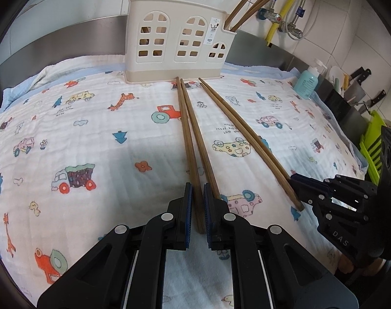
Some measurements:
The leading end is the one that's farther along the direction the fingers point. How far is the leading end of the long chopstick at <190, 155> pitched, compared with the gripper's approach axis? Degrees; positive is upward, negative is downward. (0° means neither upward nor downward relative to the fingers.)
39
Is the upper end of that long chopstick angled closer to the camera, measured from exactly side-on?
no
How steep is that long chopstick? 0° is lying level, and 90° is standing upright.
1°
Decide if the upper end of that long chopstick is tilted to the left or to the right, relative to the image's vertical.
to the left
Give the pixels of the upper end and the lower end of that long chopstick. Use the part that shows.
<178, 77> and <204, 233>
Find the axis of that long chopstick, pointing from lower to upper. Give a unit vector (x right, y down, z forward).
[-0.16, -0.82, 0.55]
